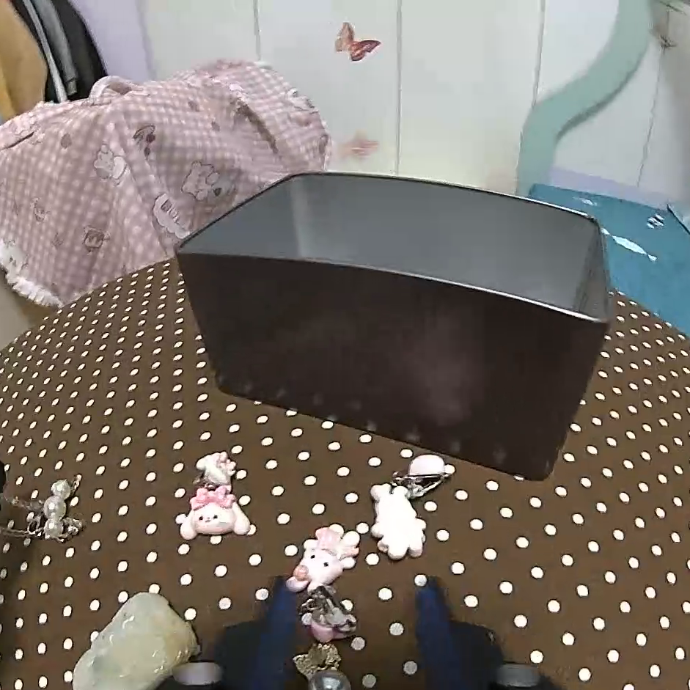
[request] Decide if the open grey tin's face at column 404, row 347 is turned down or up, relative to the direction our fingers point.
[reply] Down.
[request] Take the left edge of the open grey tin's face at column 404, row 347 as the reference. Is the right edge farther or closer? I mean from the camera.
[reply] Closer.
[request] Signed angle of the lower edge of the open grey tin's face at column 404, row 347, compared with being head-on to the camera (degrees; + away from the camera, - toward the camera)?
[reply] 37
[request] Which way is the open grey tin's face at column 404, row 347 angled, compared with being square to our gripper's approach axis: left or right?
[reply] Left.
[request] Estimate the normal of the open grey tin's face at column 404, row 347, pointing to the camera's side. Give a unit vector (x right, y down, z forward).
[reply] (-0.41, 0.57, -0.72)
